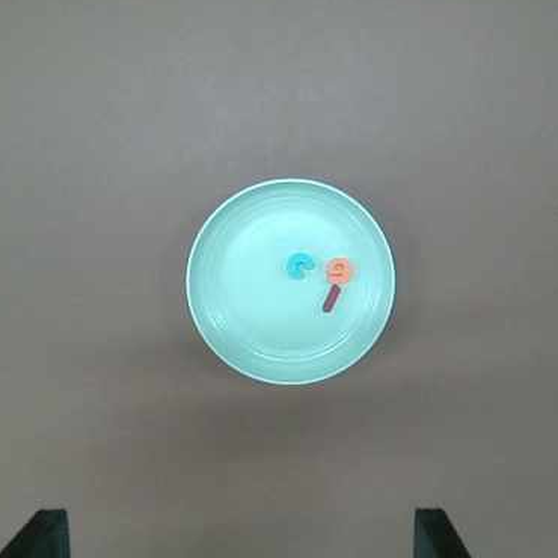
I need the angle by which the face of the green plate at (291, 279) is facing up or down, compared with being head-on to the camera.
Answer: down by 6°
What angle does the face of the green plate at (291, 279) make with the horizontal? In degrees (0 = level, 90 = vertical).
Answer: 2°
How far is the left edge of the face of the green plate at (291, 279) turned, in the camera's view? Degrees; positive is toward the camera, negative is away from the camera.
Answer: 0
